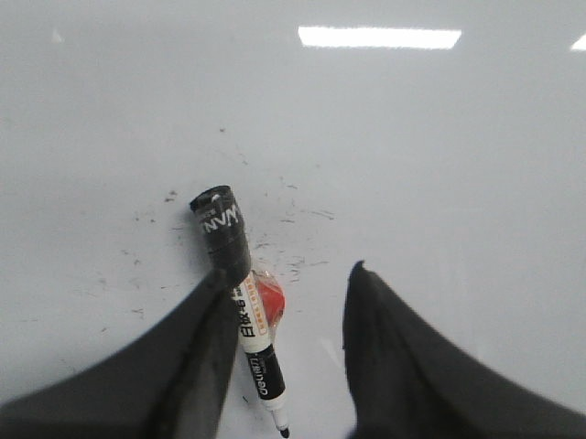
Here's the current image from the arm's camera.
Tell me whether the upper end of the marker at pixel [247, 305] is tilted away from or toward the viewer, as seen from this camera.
toward
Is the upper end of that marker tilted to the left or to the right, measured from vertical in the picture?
left
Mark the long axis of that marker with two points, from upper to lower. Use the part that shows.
[213, 187] and [284, 438]
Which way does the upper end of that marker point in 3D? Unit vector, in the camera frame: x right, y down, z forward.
x=-0.21, y=-0.91, z=-0.36
